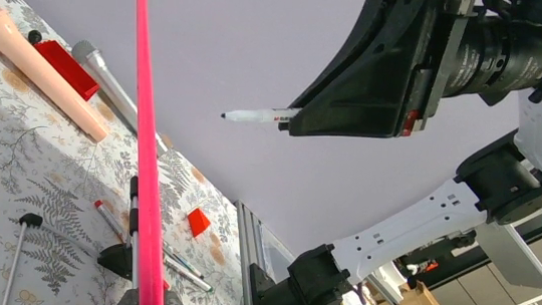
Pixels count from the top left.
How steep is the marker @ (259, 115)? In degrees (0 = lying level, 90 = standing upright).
43 degrees
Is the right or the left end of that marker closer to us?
left
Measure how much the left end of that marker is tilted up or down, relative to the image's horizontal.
down by 1 degree
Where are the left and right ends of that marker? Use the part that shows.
(221, 116) and (299, 115)
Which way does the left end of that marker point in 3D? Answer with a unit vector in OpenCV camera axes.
[-0.95, 0.00, -0.30]
